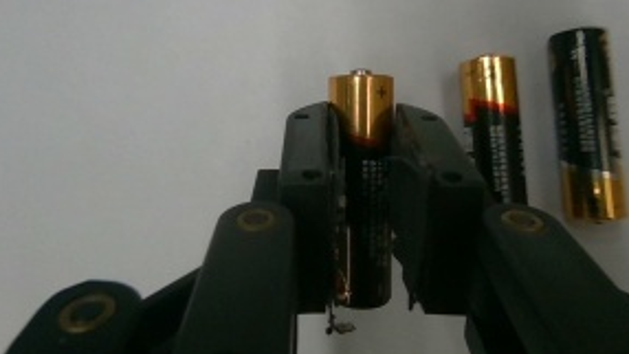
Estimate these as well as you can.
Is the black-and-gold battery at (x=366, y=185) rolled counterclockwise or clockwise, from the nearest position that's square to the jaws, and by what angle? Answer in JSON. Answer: {"direction": "none", "degrees": 0}
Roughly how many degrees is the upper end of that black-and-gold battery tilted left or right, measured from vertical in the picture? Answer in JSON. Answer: {"direction": "right", "degrees": 1}
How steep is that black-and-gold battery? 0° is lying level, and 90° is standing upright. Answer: 4°
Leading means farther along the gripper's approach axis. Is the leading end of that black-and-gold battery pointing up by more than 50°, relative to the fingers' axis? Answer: yes
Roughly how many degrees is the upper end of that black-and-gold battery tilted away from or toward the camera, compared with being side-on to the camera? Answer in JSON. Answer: {"direction": "toward", "degrees": 7}
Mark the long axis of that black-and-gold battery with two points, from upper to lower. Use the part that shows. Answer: (x=367, y=71) and (x=365, y=307)
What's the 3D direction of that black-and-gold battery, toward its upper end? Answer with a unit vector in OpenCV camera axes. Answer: x=0.01, y=-1.00, z=-0.10
